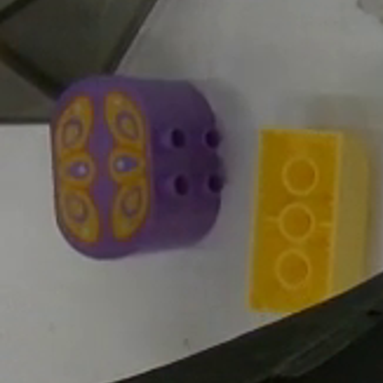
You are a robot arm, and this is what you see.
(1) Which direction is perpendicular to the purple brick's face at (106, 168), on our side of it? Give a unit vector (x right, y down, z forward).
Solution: (-0.64, 0.03, -0.77)
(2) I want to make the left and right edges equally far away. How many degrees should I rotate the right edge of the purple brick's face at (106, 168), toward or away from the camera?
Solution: turn it away from the camera by 43 degrees
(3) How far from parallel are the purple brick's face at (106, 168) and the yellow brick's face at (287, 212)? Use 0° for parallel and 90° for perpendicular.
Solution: 1 degree
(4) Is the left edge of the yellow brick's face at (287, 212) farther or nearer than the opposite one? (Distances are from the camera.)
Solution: farther
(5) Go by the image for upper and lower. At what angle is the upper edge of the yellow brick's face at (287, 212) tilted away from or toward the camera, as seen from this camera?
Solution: toward by 4 degrees
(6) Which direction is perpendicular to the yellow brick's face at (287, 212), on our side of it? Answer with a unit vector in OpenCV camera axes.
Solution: (-0.62, 0.03, -0.78)
